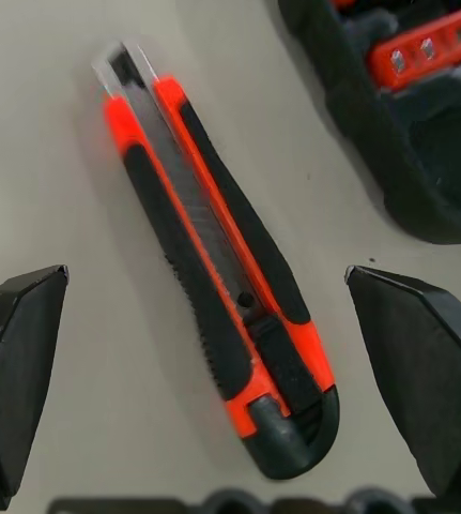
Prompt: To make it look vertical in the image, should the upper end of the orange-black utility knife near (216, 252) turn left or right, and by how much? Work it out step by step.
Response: Ends: upper (115, 45); lower (318, 466)
Result: Turn it 26° right.

